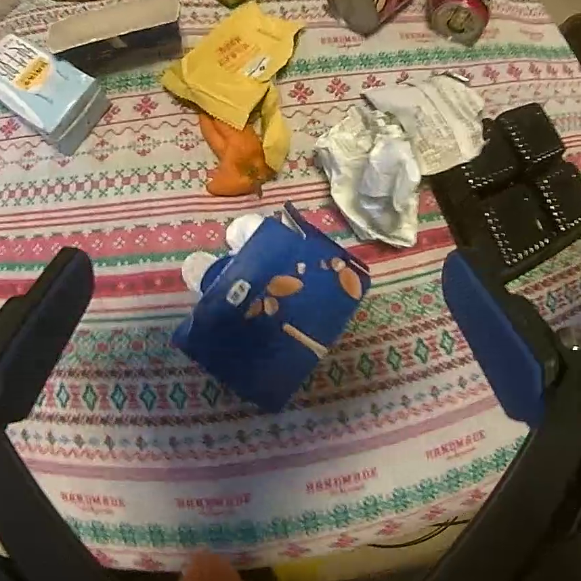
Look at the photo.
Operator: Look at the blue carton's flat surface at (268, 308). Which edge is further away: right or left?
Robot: Right
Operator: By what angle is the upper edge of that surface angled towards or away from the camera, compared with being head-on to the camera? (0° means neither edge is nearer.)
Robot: Towards by 2°
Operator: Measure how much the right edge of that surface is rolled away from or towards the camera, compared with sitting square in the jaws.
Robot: Away by 10°
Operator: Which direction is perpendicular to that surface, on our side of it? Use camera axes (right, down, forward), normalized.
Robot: [0.24, -0.01, -0.97]
